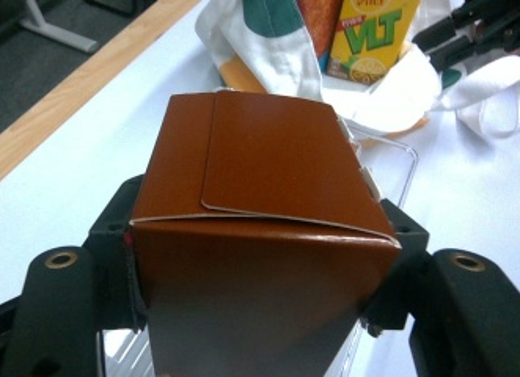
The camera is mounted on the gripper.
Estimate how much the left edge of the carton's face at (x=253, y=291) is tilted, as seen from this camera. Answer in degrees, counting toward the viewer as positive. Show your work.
Normal (right, down, forward): (0.07, 0.58, -0.81)
Result: 4

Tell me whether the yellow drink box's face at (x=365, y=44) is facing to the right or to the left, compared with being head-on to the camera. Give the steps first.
Normal (right, down, forward): (-0.37, 0.74, -0.56)
Result: To the left

